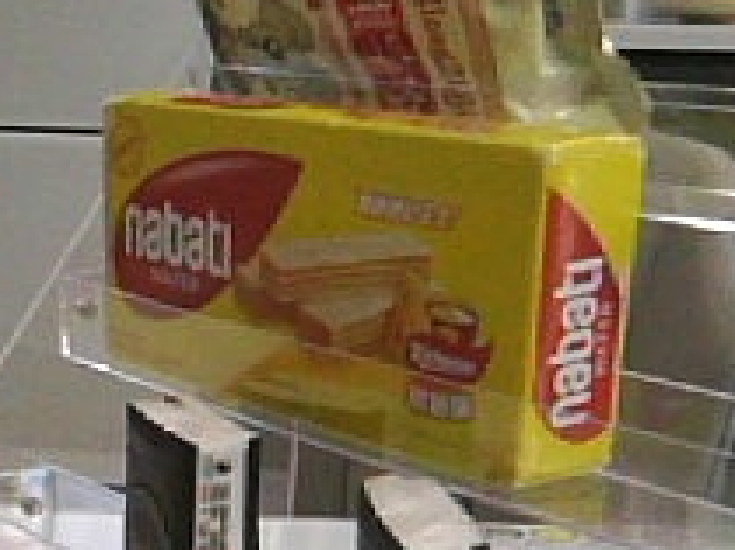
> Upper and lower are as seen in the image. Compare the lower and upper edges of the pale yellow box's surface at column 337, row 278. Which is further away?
lower
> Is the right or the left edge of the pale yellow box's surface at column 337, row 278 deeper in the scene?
left
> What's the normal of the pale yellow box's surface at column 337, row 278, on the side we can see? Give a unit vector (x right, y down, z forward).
(-0.72, 0.10, -0.68)
